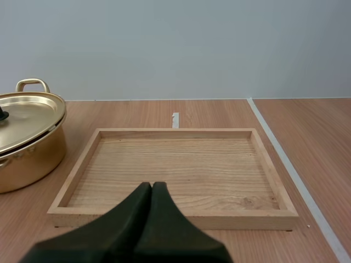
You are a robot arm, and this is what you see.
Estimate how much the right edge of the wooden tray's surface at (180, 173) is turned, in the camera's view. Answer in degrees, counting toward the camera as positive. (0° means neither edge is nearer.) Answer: 0
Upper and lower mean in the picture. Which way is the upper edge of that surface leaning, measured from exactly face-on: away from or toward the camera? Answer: away
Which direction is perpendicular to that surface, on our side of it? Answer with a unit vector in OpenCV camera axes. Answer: x=-0.02, y=-0.81, z=-0.58
